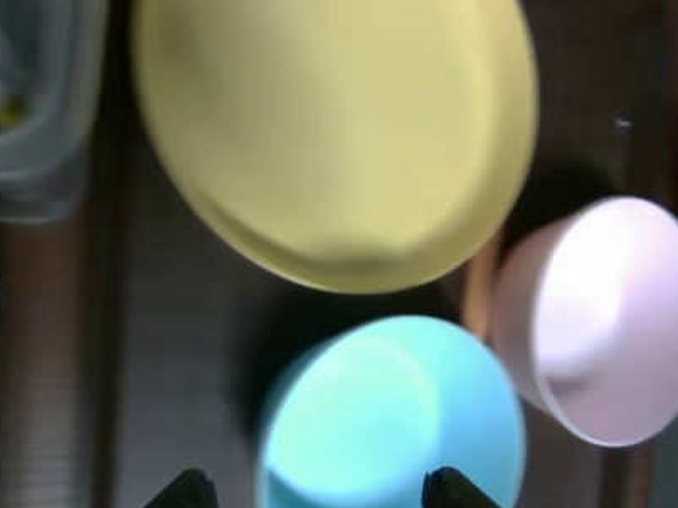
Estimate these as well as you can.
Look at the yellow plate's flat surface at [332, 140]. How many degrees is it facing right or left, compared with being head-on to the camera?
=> 24 degrees right.
